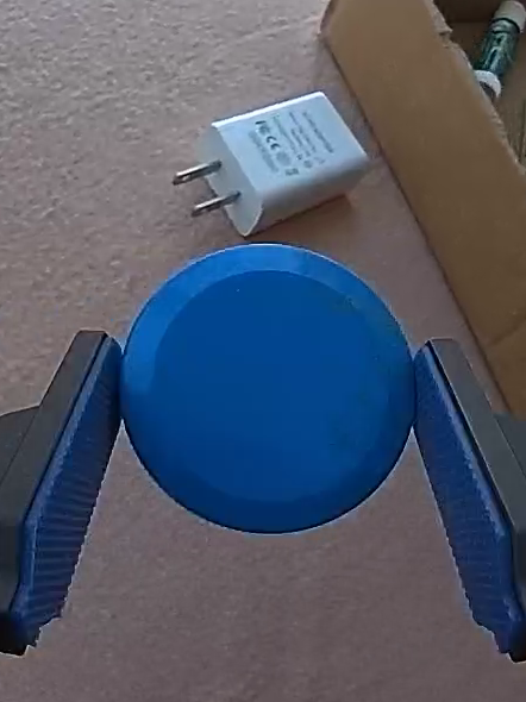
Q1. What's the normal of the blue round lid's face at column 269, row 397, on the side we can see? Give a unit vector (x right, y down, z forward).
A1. x=0.06, y=0.00, z=-1.00

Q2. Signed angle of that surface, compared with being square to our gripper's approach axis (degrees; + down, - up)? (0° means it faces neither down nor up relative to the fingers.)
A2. -30

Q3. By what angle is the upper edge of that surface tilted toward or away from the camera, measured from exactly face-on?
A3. 4 deg toward

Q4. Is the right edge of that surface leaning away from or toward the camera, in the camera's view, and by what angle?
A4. 4 deg away

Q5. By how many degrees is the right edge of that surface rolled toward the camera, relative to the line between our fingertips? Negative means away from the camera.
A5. -3

